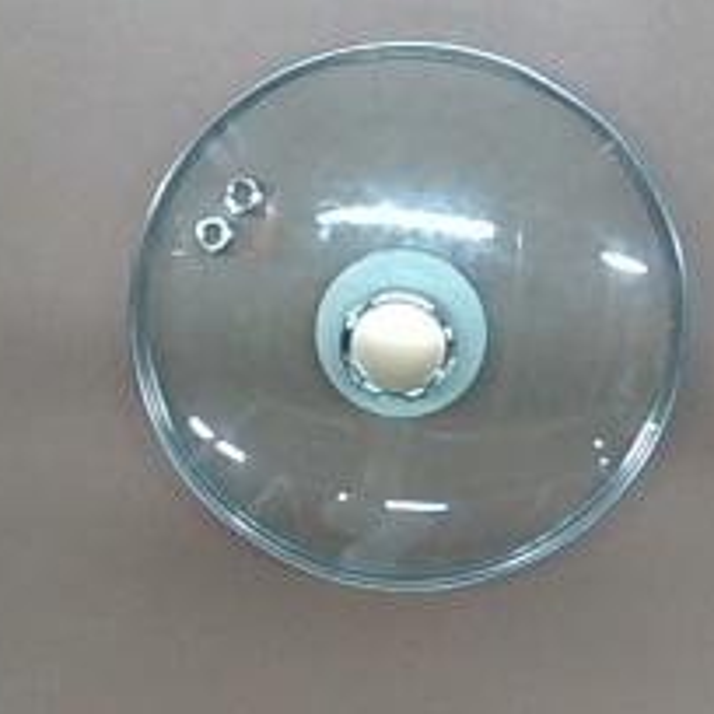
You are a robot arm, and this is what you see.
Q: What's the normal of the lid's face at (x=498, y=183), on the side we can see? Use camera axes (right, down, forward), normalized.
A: (-0.05, 0.20, -0.98)
